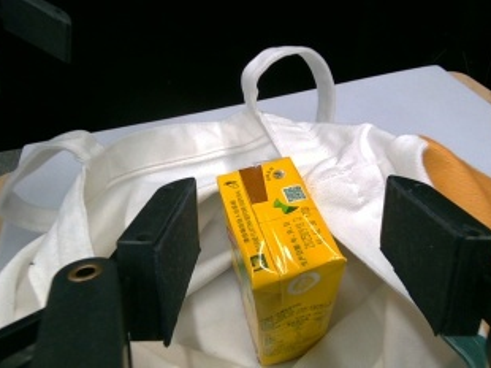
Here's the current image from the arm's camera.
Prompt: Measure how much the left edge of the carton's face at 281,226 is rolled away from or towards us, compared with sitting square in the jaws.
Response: 4 degrees away from us.

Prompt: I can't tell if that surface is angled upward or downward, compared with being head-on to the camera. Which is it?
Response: Upward.

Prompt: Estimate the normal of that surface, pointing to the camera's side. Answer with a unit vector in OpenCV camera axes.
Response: (-0.10, -0.67, -0.74)

